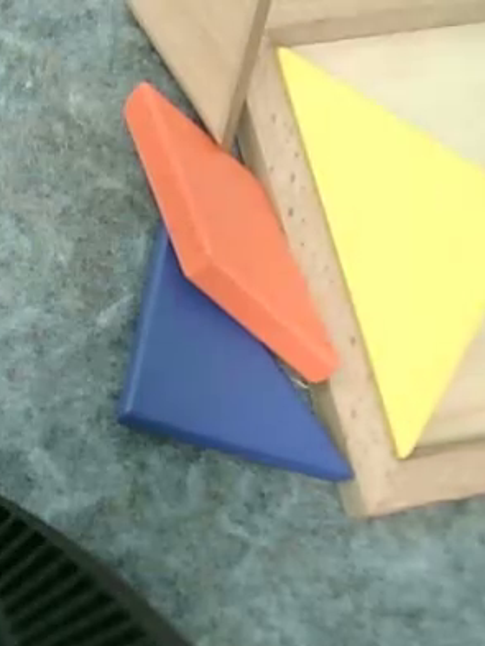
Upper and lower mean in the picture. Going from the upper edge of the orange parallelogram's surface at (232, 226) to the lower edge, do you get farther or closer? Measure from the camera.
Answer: closer
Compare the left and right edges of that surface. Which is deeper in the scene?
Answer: the right edge
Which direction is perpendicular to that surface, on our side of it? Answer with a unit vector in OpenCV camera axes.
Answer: x=0.70, y=-0.48, z=-0.52
